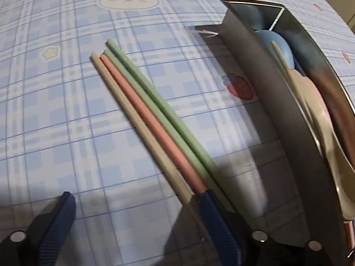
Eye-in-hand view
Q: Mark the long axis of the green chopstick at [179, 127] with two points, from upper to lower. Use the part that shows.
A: [107, 40] and [245, 220]
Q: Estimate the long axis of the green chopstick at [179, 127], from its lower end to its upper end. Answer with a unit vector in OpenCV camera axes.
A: x=-0.59, y=-0.78, z=0.20
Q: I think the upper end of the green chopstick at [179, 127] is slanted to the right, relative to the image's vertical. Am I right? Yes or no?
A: no
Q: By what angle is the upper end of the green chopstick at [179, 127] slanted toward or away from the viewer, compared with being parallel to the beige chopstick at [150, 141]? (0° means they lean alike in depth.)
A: 0 degrees
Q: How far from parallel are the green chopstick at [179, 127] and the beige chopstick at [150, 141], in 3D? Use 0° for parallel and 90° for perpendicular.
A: 2 degrees
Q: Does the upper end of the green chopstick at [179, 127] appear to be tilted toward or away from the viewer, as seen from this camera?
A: away from the viewer
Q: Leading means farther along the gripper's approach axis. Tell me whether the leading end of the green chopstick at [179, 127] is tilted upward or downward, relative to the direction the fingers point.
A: upward
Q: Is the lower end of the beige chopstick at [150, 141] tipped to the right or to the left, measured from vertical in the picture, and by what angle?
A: to the right by 33 degrees
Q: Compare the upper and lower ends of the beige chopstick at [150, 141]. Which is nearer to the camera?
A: the lower end
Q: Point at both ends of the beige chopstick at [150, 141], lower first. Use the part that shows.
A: [206, 229] and [92, 54]
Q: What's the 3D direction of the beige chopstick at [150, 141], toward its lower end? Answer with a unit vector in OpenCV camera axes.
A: x=0.56, y=0.81, z=-0.19
